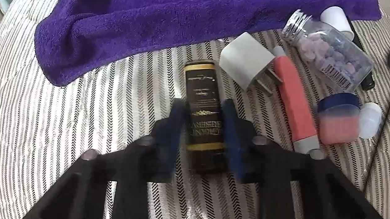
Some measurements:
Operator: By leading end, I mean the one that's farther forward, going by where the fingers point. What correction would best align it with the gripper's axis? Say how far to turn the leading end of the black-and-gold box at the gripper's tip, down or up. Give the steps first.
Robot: Ends: upper x=201, y=59; lower x=208, y=174
Axis, lower to upper (right, down, forward): x=-0.04, y=-0.95, z=0.31
Fingers: x=0.03, y=-0.52, z=0.85
Result: Turn it down by 41°.
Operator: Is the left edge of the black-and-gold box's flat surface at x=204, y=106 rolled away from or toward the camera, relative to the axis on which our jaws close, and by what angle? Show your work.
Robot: Normal (right, down, forward): x=-0.05, y=-0.32, z=-0.95
Line between the fingertips: x=1.00, y=0.01, z=-0.03
Result: Away from the camera by 2°.
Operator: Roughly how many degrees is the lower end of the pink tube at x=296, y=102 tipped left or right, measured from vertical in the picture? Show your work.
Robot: Ends: lower x=308, y=150; upper x=280, y=55
Result: Right by 16°.
